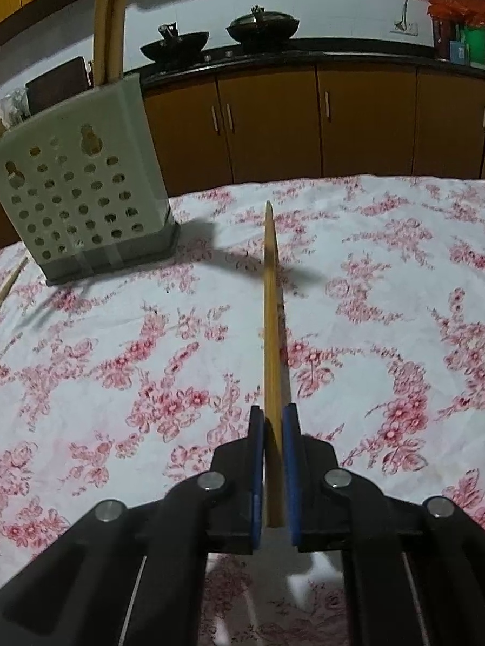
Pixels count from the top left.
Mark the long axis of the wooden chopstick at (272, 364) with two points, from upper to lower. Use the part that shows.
(269, 201) and (275, 526)
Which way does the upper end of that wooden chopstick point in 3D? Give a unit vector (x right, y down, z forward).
x=0.05, y=-0.69, z=0.72
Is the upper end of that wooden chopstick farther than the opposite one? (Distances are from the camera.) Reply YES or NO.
YES
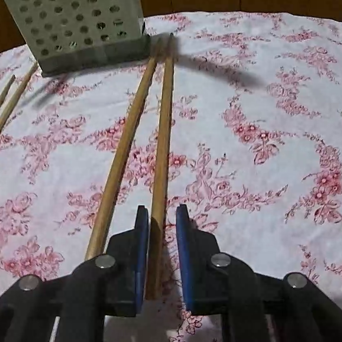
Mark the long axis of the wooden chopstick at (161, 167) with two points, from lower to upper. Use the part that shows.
(151, 299) and (171, 33)
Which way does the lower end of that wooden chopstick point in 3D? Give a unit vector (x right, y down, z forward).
x=-0.04, y=0.83, z=-0.55
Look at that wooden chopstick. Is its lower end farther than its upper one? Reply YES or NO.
NO
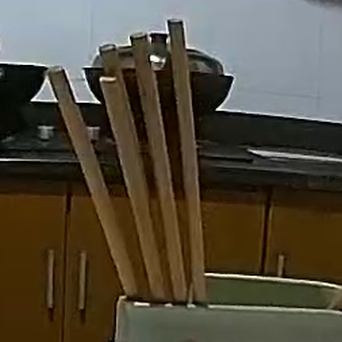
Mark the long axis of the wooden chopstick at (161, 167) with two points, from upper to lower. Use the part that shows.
(138, 34) and (181, 301)
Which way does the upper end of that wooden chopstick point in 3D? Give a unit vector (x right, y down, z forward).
x=-0.13, y=-0.89, z=-0.44
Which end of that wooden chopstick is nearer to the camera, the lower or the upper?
Upper
